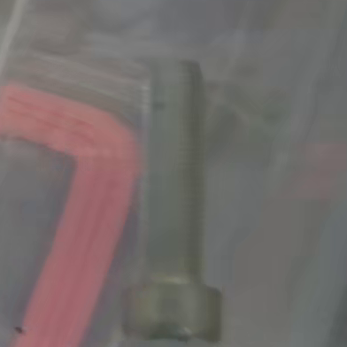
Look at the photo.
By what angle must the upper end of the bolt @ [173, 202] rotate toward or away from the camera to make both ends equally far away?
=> Turn it 23 degrees toward the camera.
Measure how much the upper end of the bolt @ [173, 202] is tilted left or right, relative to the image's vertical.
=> 0 degrees.
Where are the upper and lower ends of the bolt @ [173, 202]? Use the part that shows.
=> [173, 60] and [174, 341]
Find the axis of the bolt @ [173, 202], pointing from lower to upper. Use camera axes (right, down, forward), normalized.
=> (-0.04, -0.91, 0.40)
